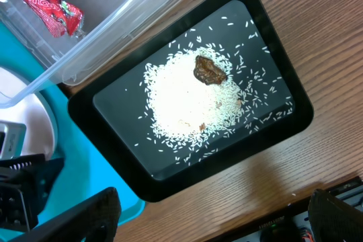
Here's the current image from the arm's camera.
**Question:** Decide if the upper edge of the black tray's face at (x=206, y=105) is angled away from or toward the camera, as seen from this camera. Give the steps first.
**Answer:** Normal (right, down, forward): x=-0.20, y=0.35, z=-0.92
Result: Toward the camera

